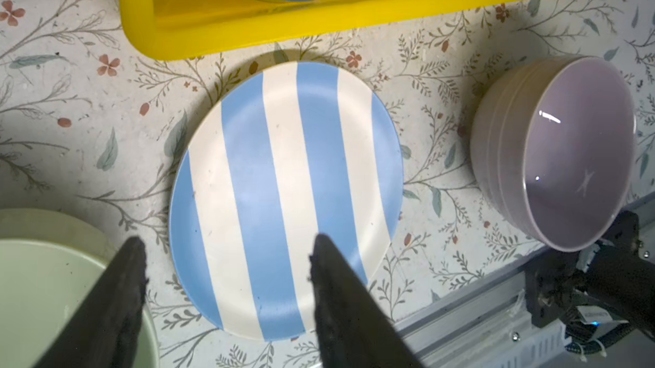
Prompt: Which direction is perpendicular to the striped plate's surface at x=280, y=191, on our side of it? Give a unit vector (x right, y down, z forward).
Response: (0.56, 0.35, -0.75)

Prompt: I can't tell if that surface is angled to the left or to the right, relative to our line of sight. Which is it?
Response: right

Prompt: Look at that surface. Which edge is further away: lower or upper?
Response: lower

